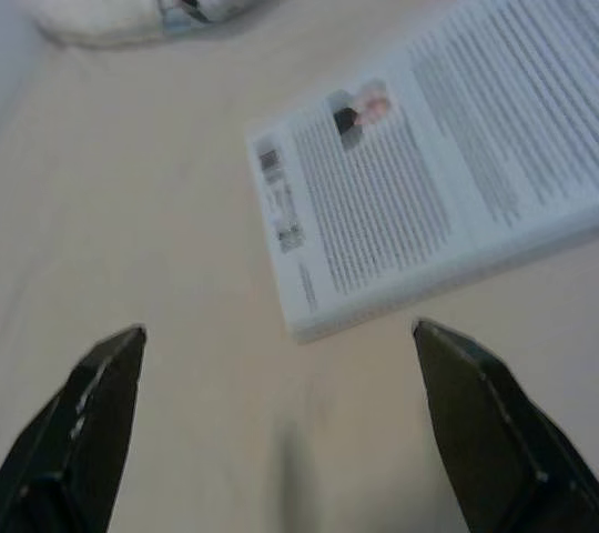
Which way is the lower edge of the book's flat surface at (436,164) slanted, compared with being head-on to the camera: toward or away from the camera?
toward
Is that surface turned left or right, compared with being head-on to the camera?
left
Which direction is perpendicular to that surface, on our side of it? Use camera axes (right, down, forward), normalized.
x=-0.51, y=-0.29, z=-0.81
